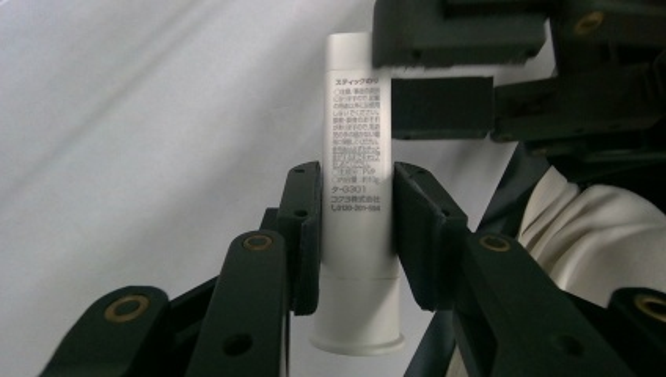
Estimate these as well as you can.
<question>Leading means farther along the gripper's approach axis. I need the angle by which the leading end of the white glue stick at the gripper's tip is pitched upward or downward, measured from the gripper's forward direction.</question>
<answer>up by 73°</answer>
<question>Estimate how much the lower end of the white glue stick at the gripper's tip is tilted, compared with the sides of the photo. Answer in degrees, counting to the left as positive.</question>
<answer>-2</answer>
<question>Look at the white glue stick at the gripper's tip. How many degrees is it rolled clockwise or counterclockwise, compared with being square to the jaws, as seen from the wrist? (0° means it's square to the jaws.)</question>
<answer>CCW by 3°</answer>
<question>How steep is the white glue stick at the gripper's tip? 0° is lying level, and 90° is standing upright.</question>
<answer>6°</answer>
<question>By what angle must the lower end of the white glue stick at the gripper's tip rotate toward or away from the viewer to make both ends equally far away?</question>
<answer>turn it toward the viewer by 3°</answer>
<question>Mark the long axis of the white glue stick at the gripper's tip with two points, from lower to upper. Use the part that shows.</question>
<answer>(363, 354) and (351, 32)</answer>
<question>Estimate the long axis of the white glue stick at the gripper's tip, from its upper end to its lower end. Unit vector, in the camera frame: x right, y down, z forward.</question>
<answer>x=0.04, y=1.00, z=0.03</answer>
